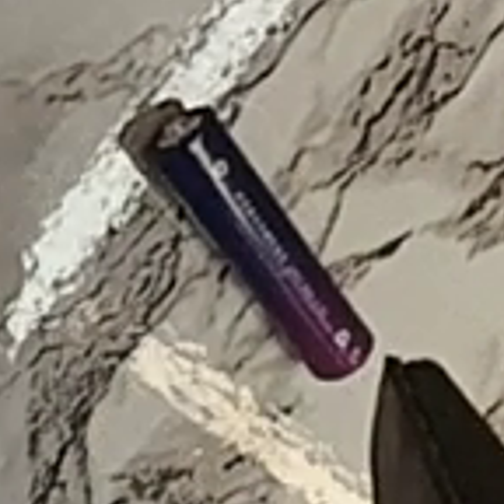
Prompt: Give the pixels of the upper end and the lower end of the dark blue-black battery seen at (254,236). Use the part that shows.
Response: (154,102) and (355,369)

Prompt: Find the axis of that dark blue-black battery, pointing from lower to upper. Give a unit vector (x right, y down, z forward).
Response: [-0.55, -0.74, -0.37]

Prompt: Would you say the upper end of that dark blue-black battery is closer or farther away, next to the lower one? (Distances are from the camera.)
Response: Closer

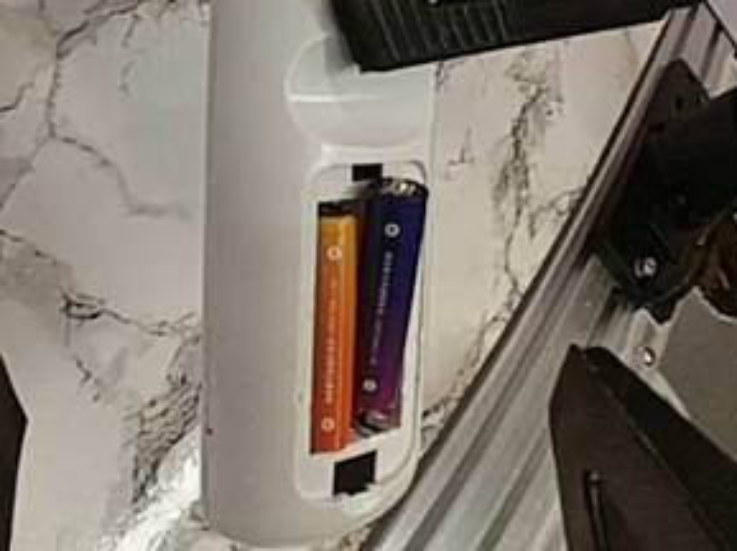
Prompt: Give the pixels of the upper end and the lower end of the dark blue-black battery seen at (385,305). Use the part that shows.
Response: (396,179) and (372,432)

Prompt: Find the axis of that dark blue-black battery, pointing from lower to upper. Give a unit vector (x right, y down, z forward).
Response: [0.08, -0.96, -0.26]

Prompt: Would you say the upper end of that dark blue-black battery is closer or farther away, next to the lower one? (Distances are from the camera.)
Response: Closer

